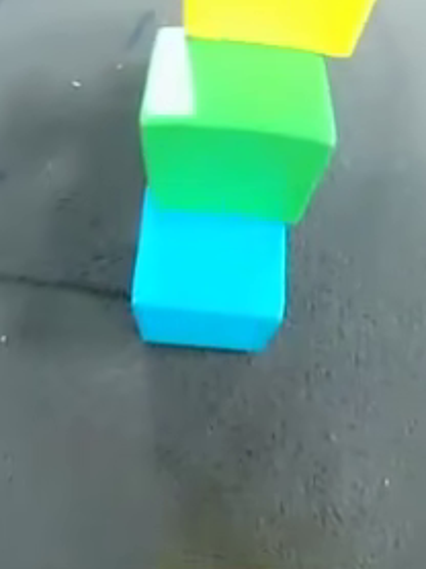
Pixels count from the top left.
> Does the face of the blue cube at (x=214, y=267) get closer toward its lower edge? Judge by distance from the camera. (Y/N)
Y
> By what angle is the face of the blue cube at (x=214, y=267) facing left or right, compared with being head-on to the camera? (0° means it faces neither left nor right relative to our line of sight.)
right by 5°
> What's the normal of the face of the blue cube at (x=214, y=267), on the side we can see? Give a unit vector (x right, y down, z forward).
(0.08, -0.31, -0.95)
